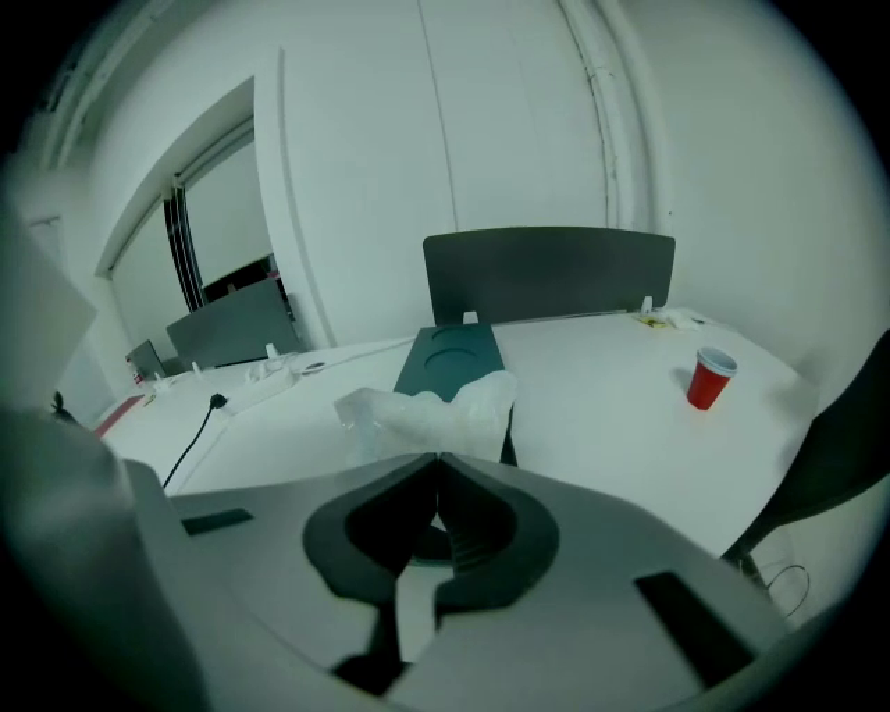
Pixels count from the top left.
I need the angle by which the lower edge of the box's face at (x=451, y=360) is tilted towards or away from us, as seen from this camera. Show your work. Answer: Normal (right, down, forward): (-0.13, -0.86, -0.50)
Result: Towards by 58 deg
